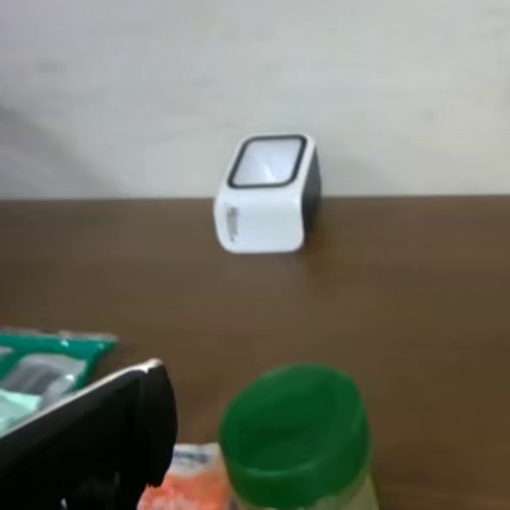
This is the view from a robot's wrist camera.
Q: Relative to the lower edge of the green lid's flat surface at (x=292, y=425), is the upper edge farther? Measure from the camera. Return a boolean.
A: true
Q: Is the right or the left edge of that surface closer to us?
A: right
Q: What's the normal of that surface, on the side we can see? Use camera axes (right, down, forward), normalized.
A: x=-0.24, y=-0.84, z=-0.49
